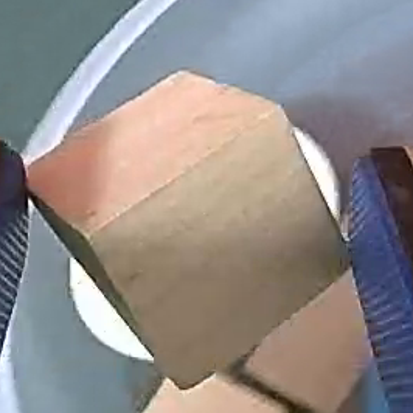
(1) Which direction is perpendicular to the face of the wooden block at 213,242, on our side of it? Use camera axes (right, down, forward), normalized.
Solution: (0.38, 0.31, -0.87)
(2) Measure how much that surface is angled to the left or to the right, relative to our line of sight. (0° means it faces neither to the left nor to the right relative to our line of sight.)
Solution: right by 25°
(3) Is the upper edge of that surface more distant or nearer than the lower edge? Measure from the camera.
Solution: nearer
